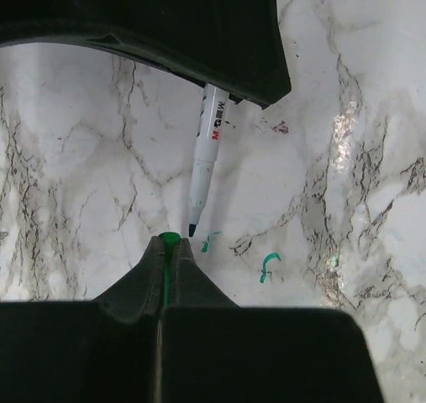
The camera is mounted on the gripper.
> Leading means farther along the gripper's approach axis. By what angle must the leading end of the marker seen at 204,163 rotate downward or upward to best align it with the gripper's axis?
turn it 60 deg down
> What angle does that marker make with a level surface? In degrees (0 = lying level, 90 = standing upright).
17 deg
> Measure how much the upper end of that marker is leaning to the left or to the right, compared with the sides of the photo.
10 deg right
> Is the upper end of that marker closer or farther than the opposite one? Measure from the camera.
closer
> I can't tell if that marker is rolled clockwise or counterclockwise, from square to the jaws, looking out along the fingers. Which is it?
CW
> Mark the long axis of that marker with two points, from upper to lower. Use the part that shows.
217,85 and 191,236
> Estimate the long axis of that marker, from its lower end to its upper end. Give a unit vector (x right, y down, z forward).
[0.17, -0.93, -0.31]
